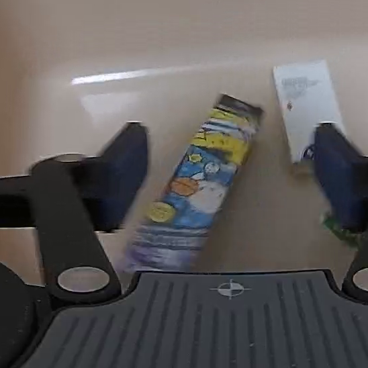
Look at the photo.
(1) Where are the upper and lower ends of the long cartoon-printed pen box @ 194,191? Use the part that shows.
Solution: 243,99 and 144,282
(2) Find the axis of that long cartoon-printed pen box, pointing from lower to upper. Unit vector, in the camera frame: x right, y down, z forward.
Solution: [0.45, -0.82, 0.36]
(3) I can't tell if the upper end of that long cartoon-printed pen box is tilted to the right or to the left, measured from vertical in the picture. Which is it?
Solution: Right.
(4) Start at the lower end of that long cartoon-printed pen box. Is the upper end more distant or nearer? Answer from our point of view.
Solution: More distant.
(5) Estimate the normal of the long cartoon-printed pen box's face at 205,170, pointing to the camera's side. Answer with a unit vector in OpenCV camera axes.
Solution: [0.09, -0.40, -0.91]
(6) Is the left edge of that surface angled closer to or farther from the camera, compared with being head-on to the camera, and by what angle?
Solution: Closer by 8°.
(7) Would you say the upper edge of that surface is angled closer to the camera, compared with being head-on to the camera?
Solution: No.
